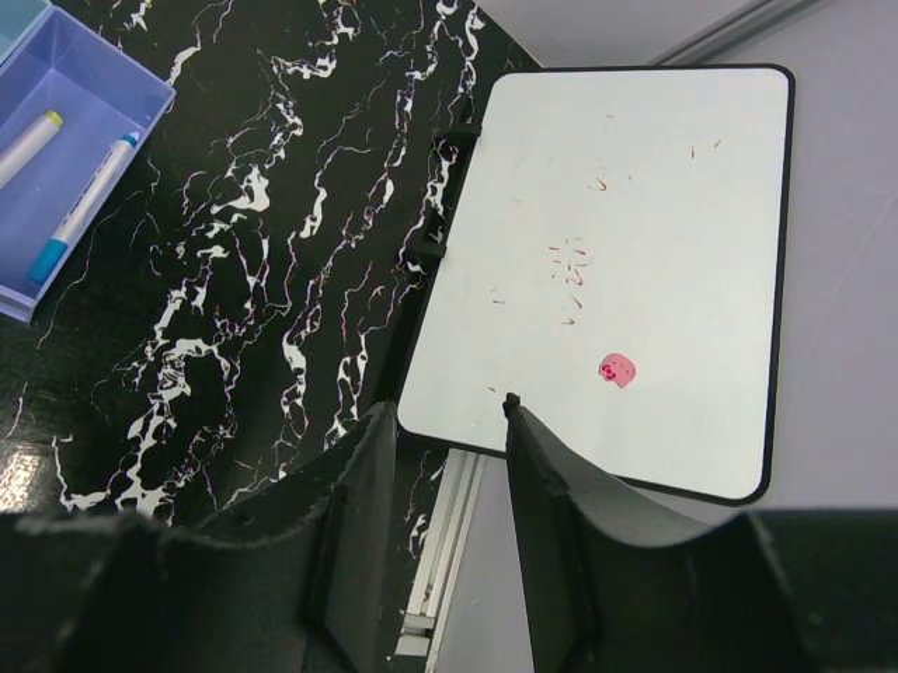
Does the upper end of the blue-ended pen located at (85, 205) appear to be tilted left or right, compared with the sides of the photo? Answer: right
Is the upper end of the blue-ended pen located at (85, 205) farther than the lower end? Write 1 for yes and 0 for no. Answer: 1
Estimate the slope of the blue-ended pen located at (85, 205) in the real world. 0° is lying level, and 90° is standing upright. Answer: 3°
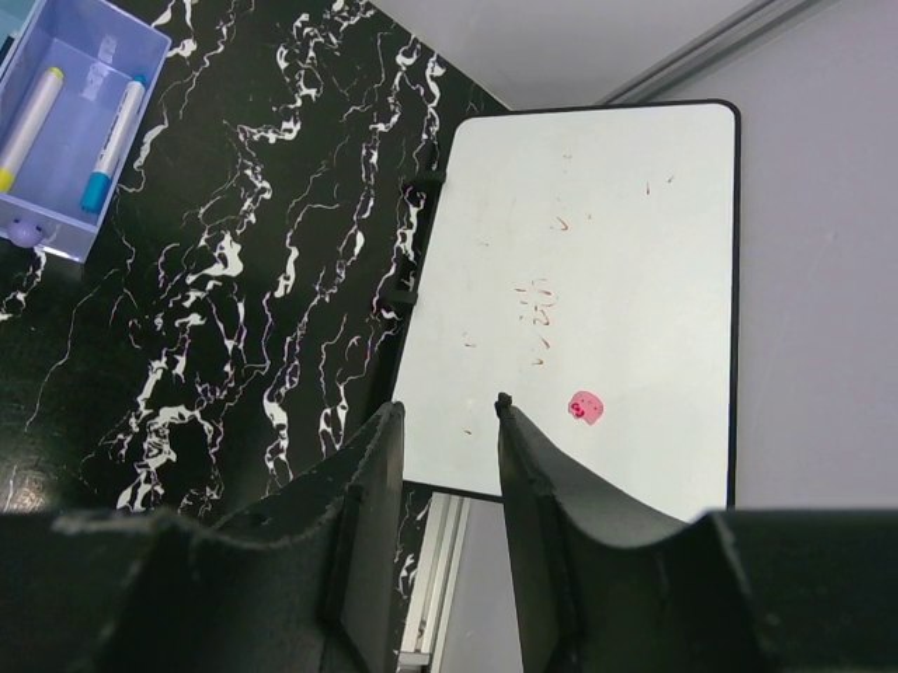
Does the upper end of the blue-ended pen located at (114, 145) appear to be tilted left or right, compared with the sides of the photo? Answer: right
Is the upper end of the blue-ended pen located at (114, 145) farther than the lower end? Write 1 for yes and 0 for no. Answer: 1
